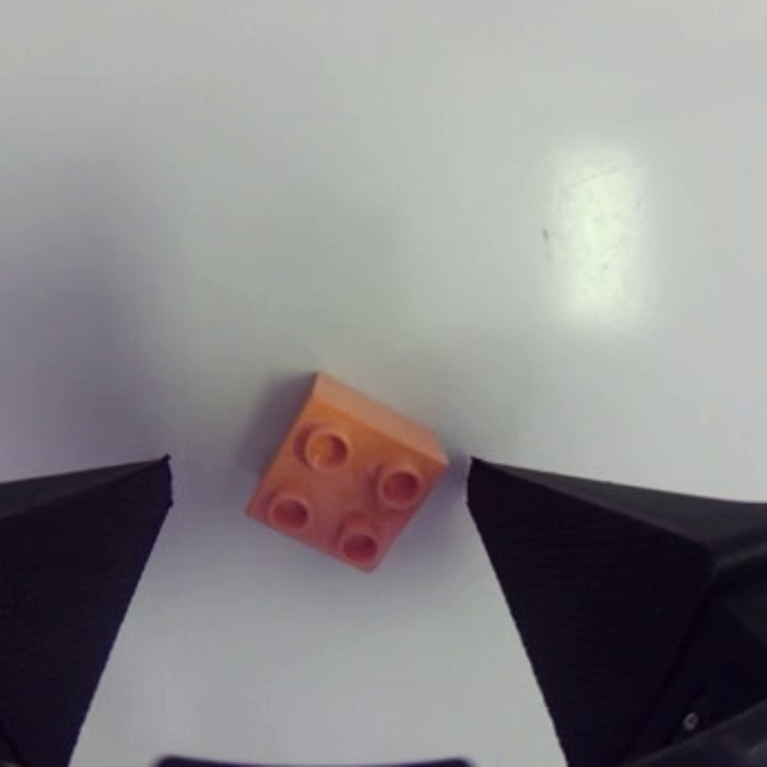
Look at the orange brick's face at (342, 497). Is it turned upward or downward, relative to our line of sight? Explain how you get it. Normal (right, down, forward): [0.08, 0.19, -0.98]
Result: downward
